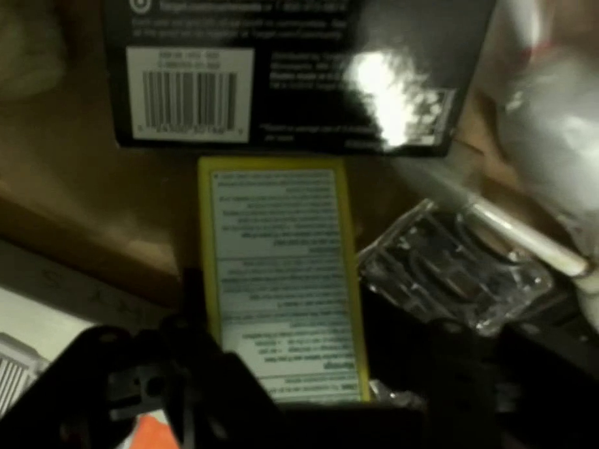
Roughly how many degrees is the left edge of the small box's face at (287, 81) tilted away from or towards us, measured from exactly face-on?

towards us by 6°

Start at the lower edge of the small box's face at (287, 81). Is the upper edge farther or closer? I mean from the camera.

closer

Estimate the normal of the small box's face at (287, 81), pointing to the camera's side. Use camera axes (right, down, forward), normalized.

x=0.11, y=0.55, z=-0.83

